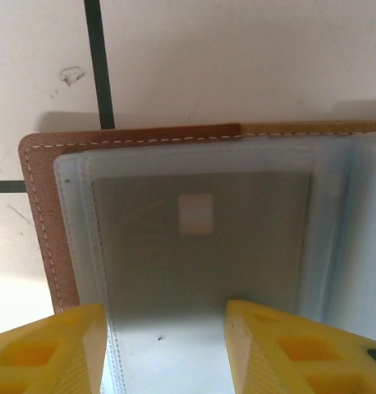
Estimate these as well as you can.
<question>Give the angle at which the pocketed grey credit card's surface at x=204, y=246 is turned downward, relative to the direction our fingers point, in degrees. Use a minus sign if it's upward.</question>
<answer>-4</answer>
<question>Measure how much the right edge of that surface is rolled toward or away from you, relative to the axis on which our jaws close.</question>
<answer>toward me by 6 degrees</answer>
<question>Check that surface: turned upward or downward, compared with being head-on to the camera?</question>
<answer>downward</answer>
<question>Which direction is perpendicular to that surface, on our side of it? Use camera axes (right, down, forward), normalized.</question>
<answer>x=-0.03, y=0.38, z=-0.93</answer>
